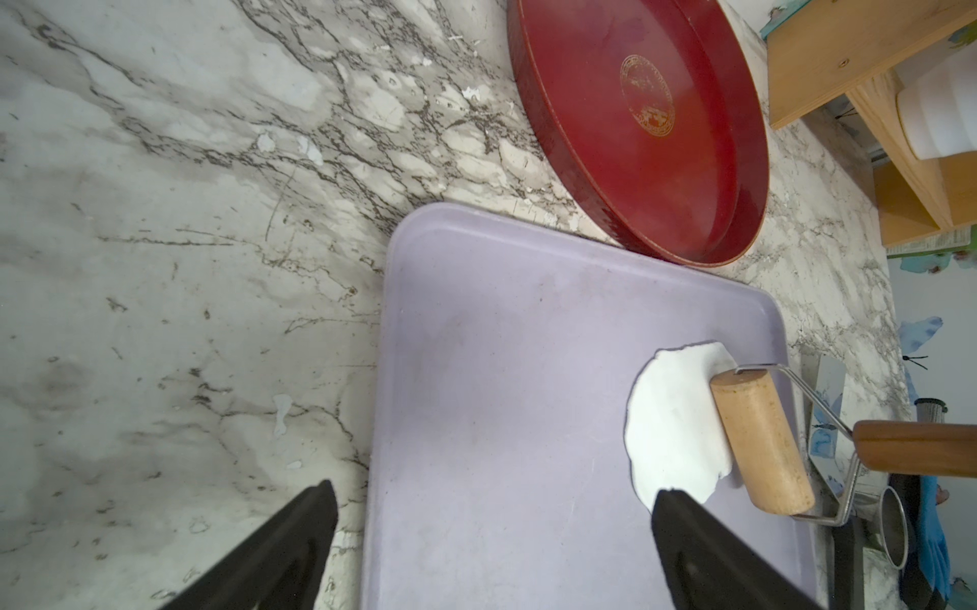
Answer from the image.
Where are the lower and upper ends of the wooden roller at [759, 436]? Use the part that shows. [788, 514] and [734, 369]
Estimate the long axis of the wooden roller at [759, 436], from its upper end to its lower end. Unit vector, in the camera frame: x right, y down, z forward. (0.29, 0.94, -0.15)
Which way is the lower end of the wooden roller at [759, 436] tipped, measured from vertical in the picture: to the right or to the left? To the right
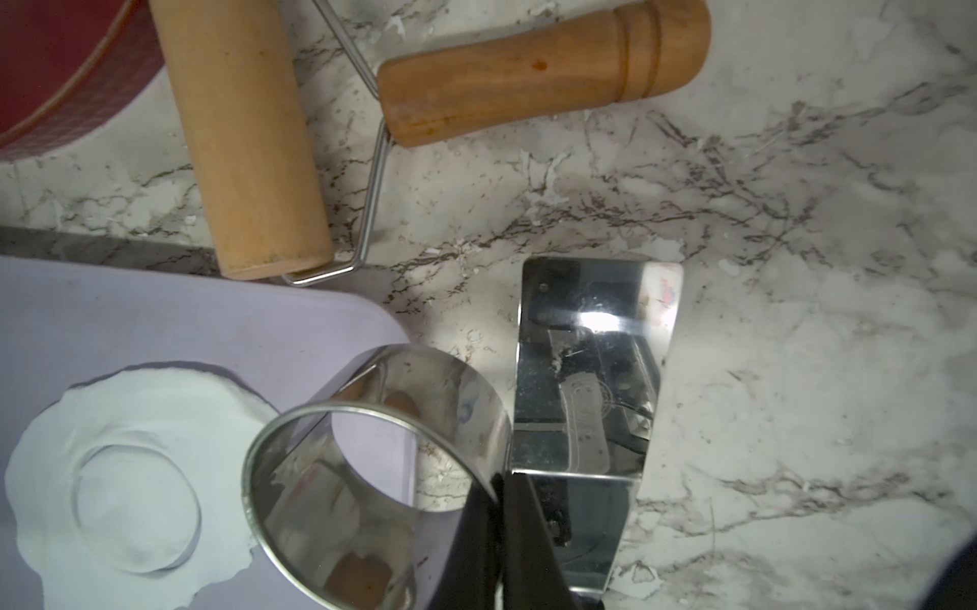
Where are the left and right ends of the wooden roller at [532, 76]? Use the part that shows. [382, 110] and [710, 36]
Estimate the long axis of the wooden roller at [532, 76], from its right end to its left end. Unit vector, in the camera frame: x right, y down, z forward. (-0.98, 0.15, 0.10)
